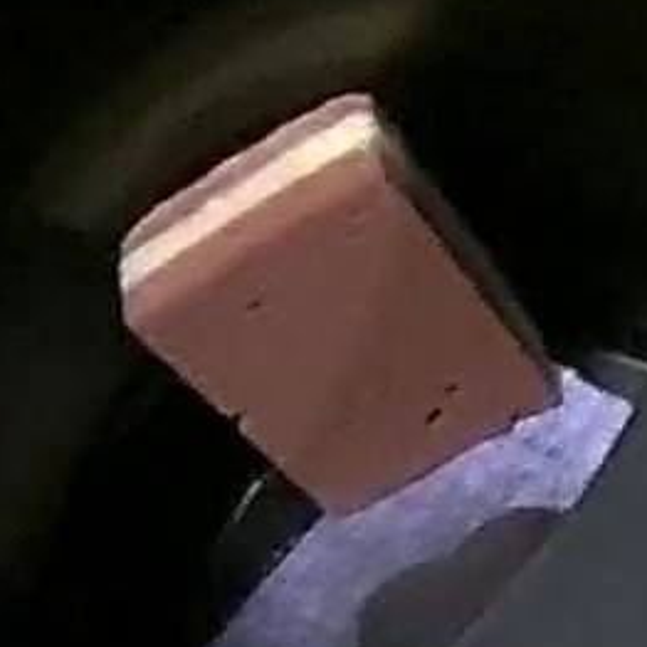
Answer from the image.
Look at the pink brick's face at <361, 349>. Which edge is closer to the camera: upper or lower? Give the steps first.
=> Normal (right, down, forward): (0.20, 0.68, -0.71)
Result: upper
